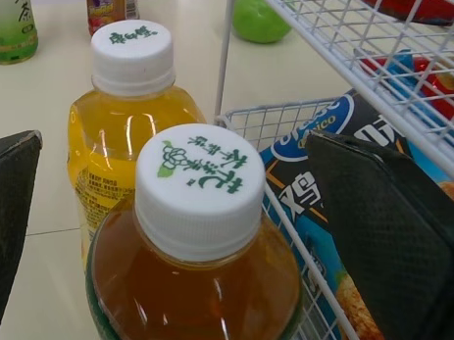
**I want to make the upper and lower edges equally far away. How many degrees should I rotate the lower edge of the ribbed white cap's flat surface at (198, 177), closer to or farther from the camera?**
turn it farther from the camera by 40°

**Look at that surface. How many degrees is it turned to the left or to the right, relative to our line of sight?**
to the right by 3°

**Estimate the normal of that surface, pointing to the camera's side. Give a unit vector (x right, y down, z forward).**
x=0.09, y=-0.66, z=-0.75

